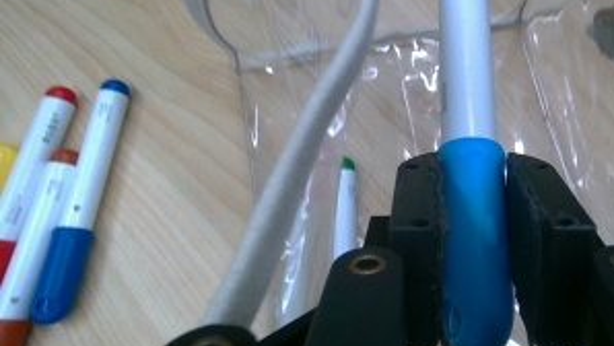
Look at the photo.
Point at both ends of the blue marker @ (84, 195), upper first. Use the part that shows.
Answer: (115, 79) and (49, 322)
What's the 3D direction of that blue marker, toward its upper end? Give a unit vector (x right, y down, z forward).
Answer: (0.08, -0.95, 0.31)
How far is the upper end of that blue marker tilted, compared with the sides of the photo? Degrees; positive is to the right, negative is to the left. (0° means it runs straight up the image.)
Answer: 15
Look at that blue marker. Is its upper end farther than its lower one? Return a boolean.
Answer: True
